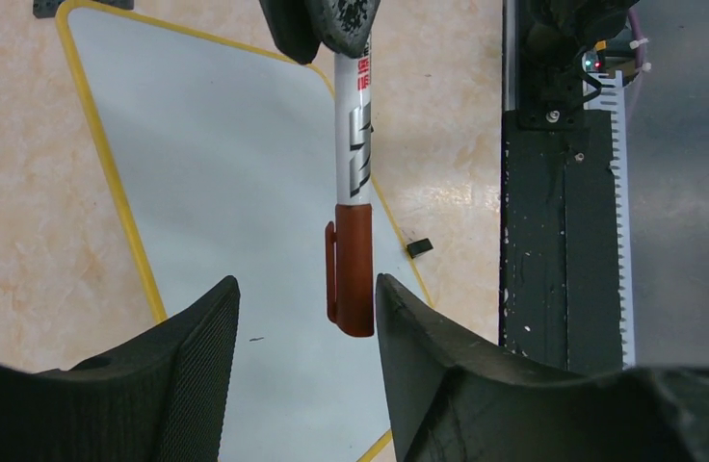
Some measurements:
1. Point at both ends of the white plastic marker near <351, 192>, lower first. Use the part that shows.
<347, 336> and <355, 39>
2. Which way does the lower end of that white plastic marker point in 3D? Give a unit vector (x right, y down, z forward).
(-0.03, 0.97, 0.23)
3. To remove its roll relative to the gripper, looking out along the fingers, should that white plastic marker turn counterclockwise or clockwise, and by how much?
0 degrees
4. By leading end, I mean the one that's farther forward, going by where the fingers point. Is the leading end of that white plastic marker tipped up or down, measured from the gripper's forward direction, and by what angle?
53 degrees up
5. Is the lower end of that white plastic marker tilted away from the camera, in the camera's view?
Yes
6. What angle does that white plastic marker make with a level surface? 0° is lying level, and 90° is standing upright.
24 degrees
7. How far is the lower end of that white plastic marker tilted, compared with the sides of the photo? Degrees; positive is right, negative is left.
-1
